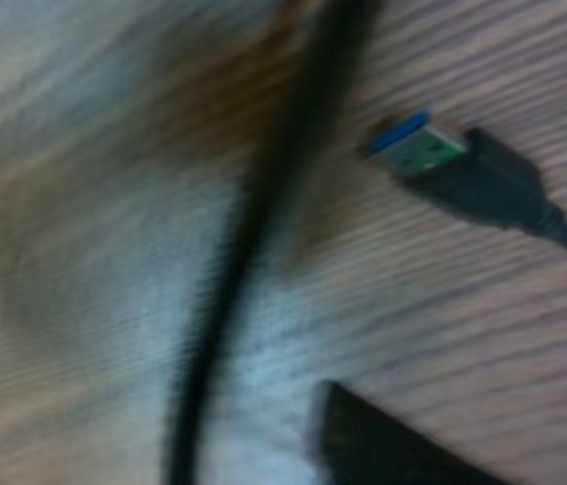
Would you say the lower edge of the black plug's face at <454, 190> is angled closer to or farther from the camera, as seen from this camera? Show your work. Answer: Normal (right, down, forward): [-0.08, 0.69, -0.72]
Result: farther from the camera
